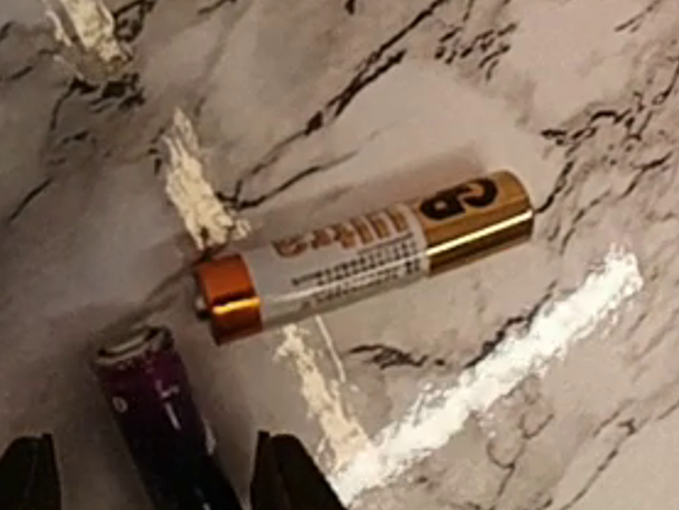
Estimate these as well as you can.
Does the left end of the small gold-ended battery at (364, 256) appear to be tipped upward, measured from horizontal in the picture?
No

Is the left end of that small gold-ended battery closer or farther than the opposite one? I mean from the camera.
Closer

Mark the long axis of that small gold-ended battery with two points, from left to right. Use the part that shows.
(197, 307) and (529, 198)

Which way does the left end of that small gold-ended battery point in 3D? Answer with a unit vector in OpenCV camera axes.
(-0.93, 0.29, -0.23)

